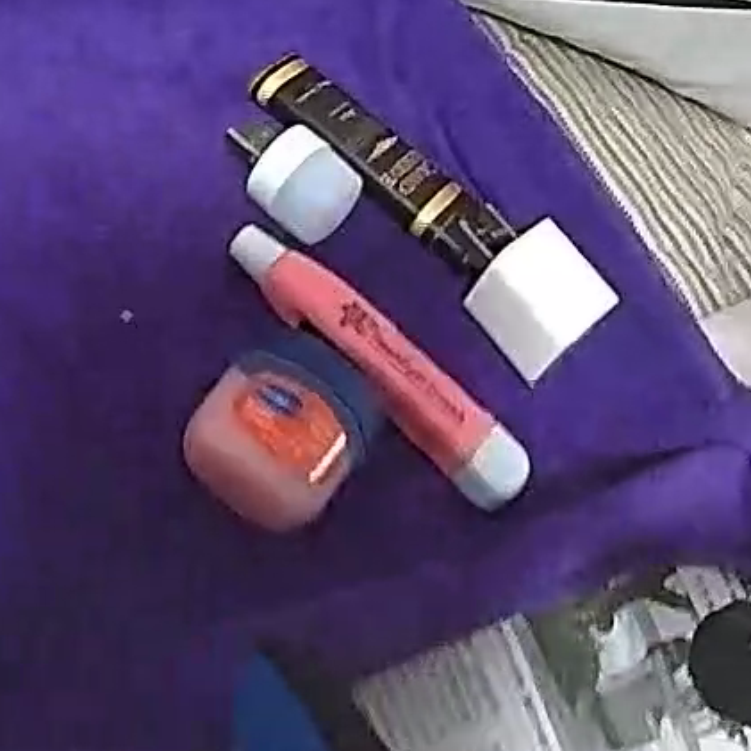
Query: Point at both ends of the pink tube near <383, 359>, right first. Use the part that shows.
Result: <519, 494> and <241, 230>
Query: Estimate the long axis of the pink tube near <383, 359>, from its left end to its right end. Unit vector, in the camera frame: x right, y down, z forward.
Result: [0.74, 0.67, -0.02]
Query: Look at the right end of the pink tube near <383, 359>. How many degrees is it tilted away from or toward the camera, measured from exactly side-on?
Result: 2° toward the camera
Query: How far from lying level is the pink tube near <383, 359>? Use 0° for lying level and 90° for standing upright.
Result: 1°
